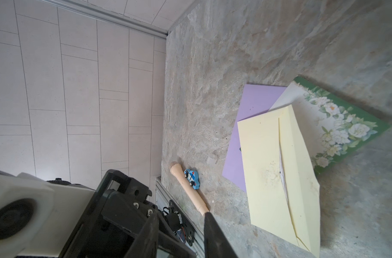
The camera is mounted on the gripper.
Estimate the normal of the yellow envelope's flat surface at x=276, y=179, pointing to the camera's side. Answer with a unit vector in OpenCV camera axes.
x=-0.85, y=0.03, z=-0.53
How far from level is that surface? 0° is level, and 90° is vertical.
4 degrees.
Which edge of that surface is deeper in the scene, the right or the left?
Left.
